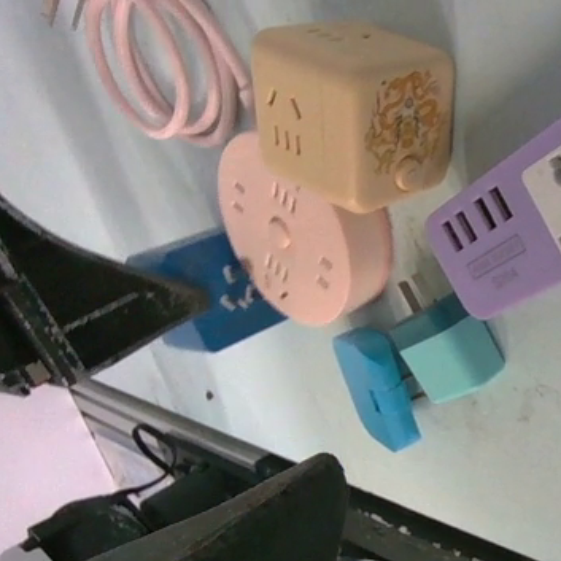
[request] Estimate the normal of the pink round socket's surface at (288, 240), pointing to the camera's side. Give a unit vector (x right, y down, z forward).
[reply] x=-0.79, y=0.36, z=-0.50
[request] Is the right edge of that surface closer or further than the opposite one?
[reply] closer
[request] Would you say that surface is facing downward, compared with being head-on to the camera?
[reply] yep
